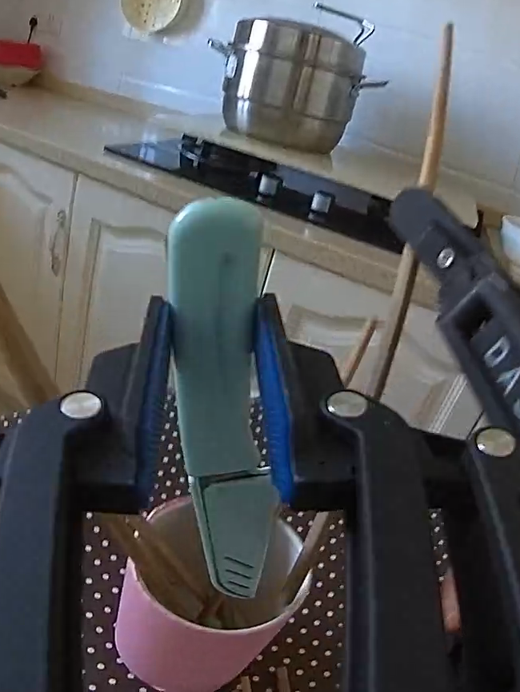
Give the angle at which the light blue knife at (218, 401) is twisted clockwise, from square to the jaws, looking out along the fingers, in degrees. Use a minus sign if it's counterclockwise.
-5
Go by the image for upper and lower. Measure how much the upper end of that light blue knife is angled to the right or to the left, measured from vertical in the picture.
To the left by 5 degrees
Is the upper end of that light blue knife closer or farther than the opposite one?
Closer
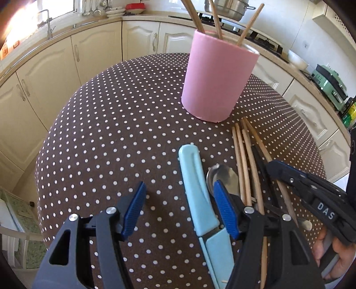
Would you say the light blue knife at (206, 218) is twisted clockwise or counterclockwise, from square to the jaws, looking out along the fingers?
Counterclockwise
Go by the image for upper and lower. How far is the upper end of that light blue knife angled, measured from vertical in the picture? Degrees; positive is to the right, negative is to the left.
-18
